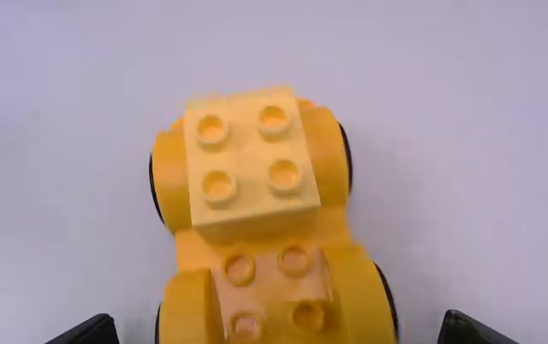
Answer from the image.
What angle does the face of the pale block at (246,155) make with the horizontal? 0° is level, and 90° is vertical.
3 degrees
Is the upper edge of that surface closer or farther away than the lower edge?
farther away
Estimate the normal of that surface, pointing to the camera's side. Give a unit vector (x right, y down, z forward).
[0.01, -0.41, -0.91]
